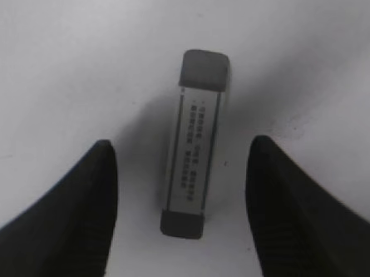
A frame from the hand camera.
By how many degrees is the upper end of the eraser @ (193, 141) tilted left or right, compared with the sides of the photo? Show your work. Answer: Ends: upper (209, 51); lower (176, 236)
Result: 10 degrees right
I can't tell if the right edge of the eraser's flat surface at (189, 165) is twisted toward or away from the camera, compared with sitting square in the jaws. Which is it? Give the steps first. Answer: Normal (right, down, forward): x=-0.12, y=0.35, z=-0.93
Line between the fingertips: x=1.00, y=-0.01, z=0.02
Result: toward the camera
